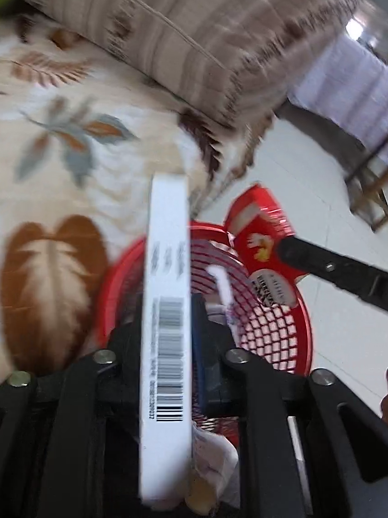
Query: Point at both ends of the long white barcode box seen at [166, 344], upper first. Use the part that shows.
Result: [170, 174] and [163, 508]
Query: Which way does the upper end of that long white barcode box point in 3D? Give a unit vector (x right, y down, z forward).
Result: x=-0.03, y=-0.89, z=0.46
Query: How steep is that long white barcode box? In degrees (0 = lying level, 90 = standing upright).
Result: 3°
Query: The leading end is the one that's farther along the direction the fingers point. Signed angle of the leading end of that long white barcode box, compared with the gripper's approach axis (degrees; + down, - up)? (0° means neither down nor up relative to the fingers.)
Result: -41
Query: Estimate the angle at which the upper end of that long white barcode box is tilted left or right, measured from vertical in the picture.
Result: Right by 1°
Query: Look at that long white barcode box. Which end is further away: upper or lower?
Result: Upper
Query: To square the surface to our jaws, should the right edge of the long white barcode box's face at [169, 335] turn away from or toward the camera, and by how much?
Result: Turn it toward the camera by 5°
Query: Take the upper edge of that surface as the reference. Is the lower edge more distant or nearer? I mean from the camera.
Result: Nearer
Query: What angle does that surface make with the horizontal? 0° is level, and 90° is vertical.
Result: 15°
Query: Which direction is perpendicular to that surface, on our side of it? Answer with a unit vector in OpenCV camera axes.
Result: x=0.17, y=-0.46, z=-0.87
